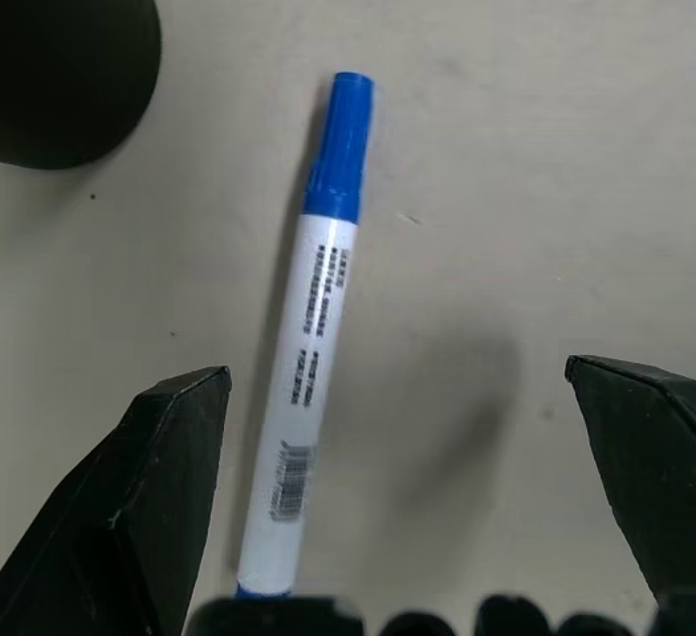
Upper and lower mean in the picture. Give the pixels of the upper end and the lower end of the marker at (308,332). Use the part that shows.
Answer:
(357,73) and (257,599)
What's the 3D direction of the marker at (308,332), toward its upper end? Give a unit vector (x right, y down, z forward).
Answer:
x=0.19, y=-0.98, z=-0.07
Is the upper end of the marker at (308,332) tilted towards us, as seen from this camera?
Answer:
yes
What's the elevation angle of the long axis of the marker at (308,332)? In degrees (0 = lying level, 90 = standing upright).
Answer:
3°
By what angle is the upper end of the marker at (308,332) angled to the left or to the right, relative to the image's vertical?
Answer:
11° right
